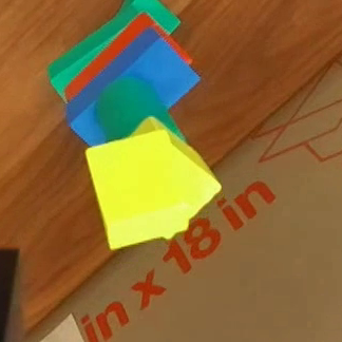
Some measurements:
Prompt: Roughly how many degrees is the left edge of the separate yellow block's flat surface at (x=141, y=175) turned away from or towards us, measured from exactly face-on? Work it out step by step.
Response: Normal (right, down, forward): [0.09, -0.12, -0.99]
Result: towards by 3°

